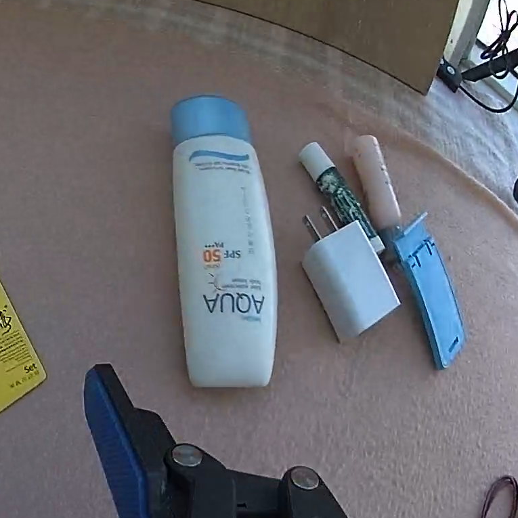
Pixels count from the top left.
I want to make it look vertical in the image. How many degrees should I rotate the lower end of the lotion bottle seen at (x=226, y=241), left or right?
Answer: turn it left by 4°
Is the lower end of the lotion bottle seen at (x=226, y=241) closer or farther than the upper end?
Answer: closer
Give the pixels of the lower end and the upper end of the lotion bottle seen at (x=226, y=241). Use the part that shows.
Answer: (x=226, y=389) and (x=206, y=94)
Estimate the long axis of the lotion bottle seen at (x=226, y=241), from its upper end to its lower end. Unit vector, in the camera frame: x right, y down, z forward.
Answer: x=0.08, y=0.94, z=-0.34
